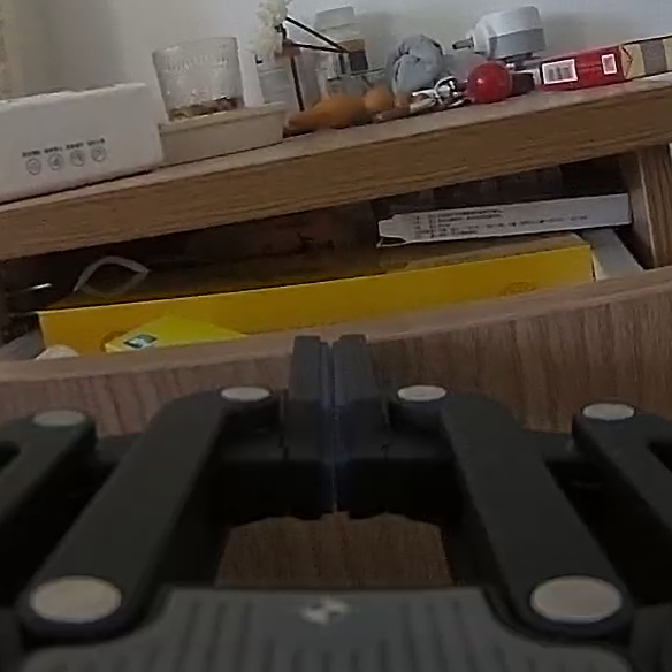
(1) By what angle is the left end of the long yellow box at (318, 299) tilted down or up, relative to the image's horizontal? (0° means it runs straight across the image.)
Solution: Down by 6 deg.
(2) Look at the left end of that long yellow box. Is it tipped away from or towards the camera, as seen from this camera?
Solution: Away.
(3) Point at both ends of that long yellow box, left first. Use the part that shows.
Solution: (40, 324) and (594, 263)
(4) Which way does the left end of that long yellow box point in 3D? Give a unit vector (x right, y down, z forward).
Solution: [-0.99, 0.11, 0.11]
